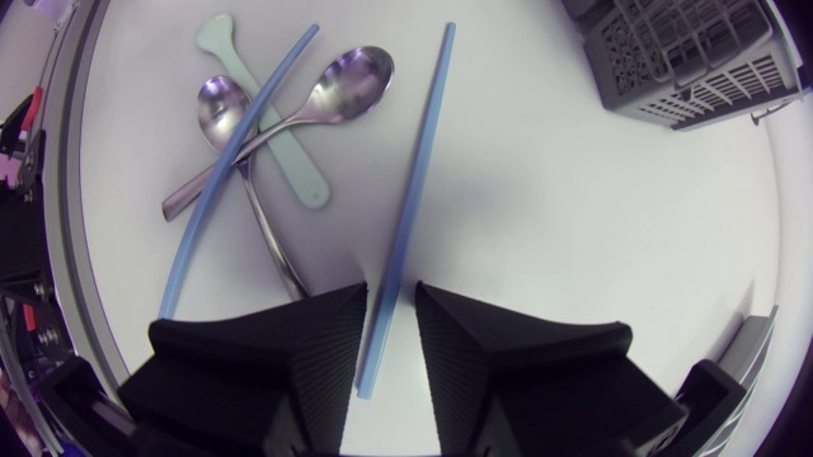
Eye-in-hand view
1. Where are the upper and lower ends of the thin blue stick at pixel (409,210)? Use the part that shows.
(452,23) and (361,398)
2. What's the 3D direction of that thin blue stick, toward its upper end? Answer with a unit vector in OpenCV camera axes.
(0.24, -0.97, 0.00)
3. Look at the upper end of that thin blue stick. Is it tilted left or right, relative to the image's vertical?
right
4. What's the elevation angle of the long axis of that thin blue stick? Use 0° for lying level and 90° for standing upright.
1 degree
